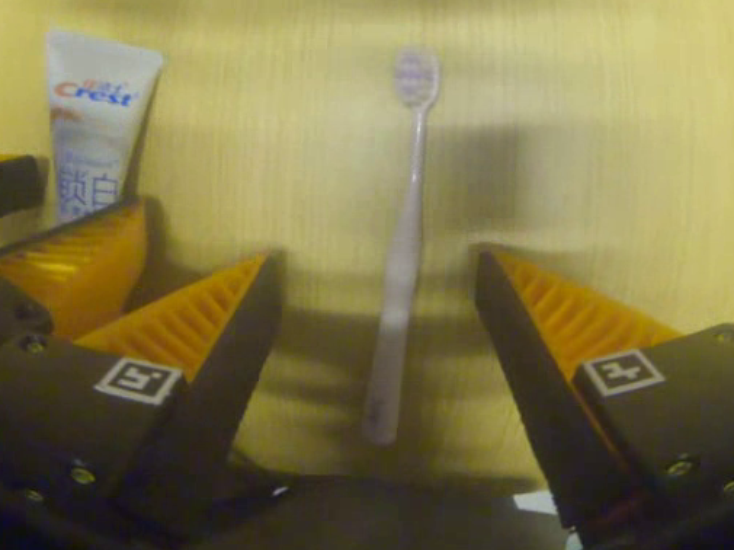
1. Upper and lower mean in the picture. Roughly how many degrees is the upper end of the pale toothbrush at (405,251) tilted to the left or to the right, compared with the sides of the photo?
7° to the right
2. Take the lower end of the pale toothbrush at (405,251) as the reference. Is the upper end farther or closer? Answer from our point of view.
closer
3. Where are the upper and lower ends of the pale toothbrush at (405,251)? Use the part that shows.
(426,50) and (375,445)
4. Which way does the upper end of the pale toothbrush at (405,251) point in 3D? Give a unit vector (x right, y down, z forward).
x=0.10, y=-0.96, z=-0.28
